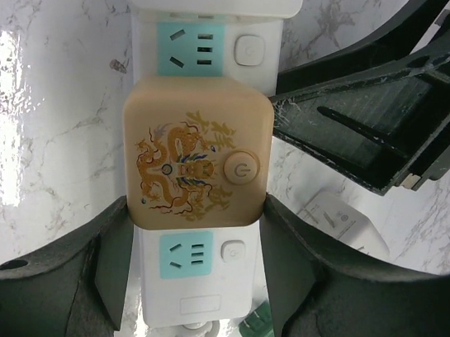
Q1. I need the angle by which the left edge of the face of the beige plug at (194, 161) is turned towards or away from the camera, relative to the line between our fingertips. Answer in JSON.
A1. {"direction": "towards", "degrees": 7}

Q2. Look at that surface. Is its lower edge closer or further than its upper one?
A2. further

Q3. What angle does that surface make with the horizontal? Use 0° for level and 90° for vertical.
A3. 15 degrees

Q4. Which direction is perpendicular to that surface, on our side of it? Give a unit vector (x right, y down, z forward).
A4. (0.19, 0.34, -0.92)

